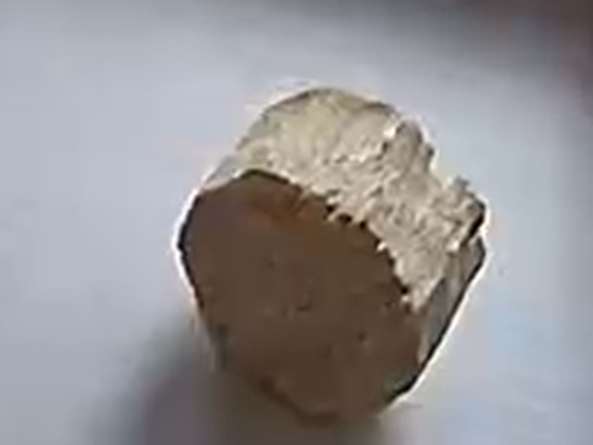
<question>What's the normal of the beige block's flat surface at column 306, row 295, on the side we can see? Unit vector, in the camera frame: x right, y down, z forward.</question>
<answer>(-0.53, 0.45, -0.72)</answer>
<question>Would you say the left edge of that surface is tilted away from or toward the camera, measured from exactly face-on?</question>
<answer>Away.</answer>
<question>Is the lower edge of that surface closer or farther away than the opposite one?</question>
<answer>Farther away.</answer>
